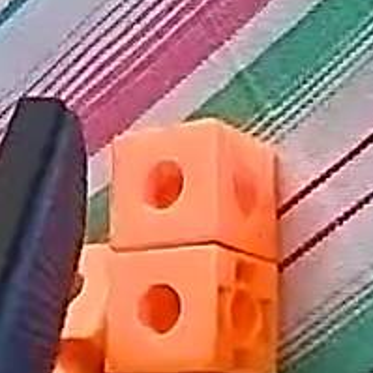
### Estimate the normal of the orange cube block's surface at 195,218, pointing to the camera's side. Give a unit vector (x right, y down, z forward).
x=-0.54, y=-0.25, z=-0.80

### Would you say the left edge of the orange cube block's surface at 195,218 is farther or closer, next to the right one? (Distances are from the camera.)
farther

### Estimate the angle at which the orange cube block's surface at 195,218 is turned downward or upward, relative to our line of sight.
15° upward

